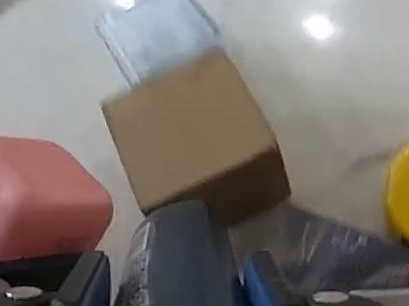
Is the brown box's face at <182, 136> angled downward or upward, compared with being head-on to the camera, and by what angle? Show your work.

Normal (right, down, forward): [-0.23, -0.49, -0.84]
Result: upward by 32°

